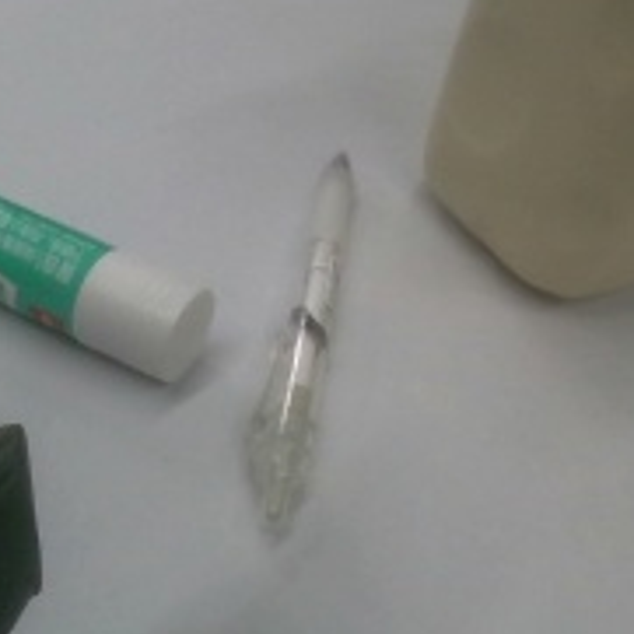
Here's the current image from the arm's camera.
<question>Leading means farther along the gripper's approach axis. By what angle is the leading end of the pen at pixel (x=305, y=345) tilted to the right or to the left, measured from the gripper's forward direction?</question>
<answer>right by 11°</answer>
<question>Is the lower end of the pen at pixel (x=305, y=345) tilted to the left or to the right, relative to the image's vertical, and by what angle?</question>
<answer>left by 13°</answer>
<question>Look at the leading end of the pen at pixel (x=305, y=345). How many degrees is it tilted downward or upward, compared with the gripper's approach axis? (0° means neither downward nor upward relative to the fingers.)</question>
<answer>up by 33°</answer>
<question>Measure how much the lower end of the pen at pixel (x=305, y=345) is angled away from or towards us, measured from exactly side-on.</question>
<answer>towards by 47°</answer>
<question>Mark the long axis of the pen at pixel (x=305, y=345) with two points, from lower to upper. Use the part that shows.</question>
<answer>(x=264, y=528) and (x=347, y=156)</answer>
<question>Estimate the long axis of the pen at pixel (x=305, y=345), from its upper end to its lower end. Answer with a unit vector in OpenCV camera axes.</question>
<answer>[-0.15, 0.68, -0.72]</answer>
